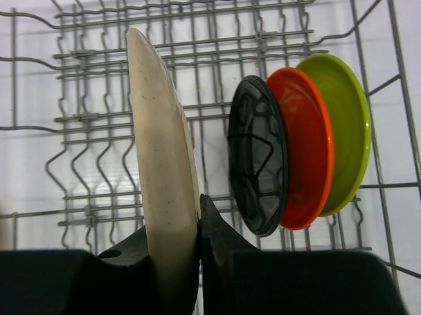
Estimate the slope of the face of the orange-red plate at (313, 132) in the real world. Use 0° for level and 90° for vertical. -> 72 degrees
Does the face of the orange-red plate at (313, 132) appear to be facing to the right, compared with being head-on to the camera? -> no
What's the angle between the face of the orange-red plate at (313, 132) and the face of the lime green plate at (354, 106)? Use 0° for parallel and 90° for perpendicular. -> 4 degrees
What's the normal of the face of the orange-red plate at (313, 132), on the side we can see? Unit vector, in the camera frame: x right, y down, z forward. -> (-0.95, -0.02, -0.30)
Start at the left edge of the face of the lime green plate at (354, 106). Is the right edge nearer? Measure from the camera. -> yes
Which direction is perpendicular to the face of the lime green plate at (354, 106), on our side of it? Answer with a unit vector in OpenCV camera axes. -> (-0.97, 0.01, -0.25)
